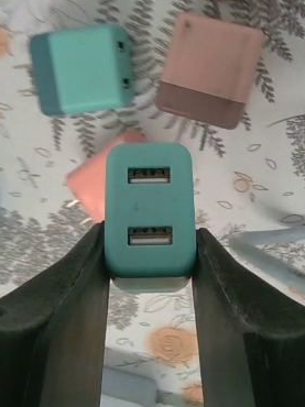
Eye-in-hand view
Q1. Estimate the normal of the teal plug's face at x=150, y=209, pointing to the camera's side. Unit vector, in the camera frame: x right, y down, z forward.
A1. (-0.04, -0.24, -0.97)

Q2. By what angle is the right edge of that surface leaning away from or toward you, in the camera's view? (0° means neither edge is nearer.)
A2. toward by 2°

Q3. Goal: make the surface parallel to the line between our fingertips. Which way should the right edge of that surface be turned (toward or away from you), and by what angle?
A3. turn it away from me by 1°

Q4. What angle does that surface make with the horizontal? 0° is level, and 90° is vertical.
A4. 36°

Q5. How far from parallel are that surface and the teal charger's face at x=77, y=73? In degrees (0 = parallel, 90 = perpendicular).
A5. 35°

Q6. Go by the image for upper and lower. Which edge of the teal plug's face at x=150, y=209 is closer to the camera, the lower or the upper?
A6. lower

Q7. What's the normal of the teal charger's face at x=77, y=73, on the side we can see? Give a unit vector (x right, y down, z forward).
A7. (-0.22, 0.33, -0.92)

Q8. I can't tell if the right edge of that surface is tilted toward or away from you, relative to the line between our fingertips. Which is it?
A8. toward

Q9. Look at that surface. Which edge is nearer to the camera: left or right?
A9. right

